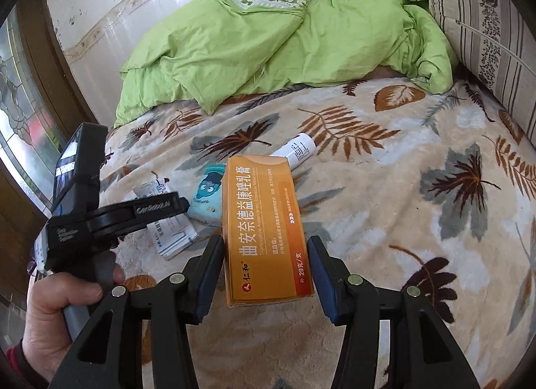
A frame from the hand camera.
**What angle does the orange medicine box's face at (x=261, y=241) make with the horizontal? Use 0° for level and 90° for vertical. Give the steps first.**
Normal (right, down, forward): x=0.16, y=-0.58, z=-0.80
Up: x=-0.22, y=-0.64, z=-0.73
Result: 23 degrees

